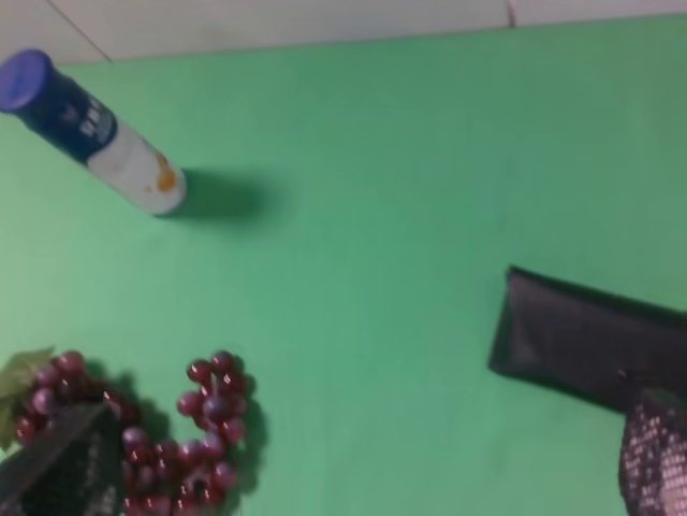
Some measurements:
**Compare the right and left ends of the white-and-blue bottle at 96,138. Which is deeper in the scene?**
Right

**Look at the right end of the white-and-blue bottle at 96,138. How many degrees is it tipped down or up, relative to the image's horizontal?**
Down by 37 deg

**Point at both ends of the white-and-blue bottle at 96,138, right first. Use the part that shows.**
182,201 and 0,66

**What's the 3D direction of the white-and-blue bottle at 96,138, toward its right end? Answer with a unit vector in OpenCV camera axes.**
[0.40, 0.38, 0.84]

